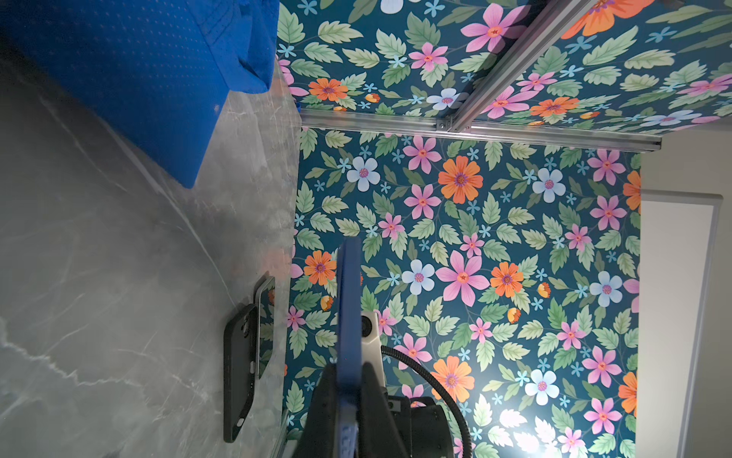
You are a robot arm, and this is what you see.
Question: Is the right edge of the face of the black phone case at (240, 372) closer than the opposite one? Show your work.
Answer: Normal (right, down, forward): x=0.99, y=0.10, z=0.07
Result: No.

